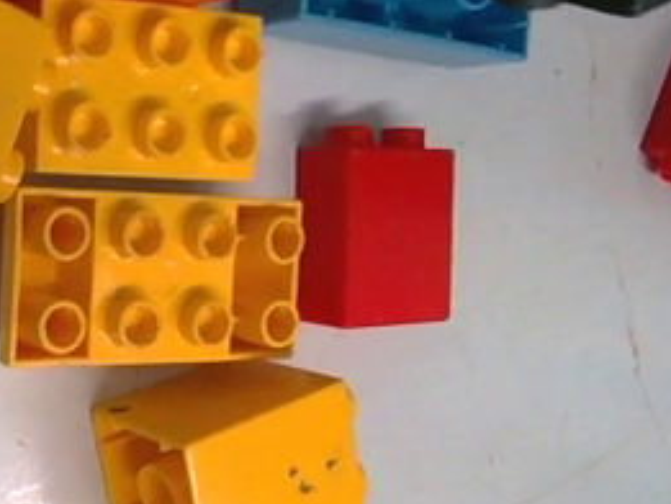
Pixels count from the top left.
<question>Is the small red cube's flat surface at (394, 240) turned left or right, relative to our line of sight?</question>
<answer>Right.</answer>
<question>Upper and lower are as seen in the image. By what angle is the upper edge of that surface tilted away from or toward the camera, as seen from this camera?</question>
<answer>Toward by 4 degrees.</answer>
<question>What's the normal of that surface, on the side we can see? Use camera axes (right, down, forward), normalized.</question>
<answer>[0.69, 0.06, -0.72]</answer>
